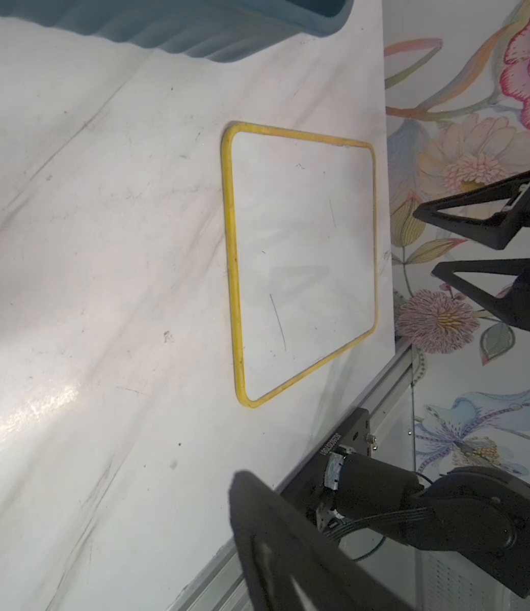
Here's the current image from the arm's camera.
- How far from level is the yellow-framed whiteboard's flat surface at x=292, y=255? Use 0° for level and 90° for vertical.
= 0°.
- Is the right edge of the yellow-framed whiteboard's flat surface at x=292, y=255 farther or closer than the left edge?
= Farther.
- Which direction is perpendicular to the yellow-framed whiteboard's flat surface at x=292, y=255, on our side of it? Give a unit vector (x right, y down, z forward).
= (0.89, 0.05, -0.46)
